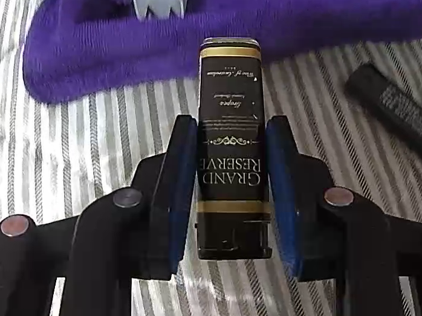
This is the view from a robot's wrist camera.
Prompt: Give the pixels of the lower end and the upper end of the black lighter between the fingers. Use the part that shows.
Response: <238, 259> and <227, 38>

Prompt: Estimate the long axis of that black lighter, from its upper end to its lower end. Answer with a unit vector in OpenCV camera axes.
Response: [0.02, 0.98, -0.21]

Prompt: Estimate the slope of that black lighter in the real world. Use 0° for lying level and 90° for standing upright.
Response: 5 degrees.

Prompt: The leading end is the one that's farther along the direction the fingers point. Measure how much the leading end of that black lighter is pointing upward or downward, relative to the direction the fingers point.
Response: 43 degrees up.

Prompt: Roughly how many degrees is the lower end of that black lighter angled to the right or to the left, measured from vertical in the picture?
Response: 3 degrees right.

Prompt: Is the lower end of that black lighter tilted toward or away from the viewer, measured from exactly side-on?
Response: Toward.

